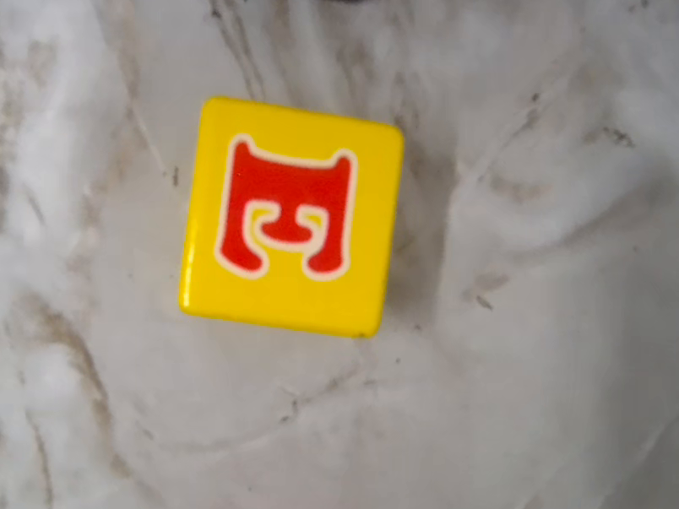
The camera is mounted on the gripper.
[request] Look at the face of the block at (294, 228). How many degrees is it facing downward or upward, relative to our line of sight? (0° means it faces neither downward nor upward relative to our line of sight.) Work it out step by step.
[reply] Normal (right, down, forward): (0.18, -0.05, -0.98)
Result: upward by 5°
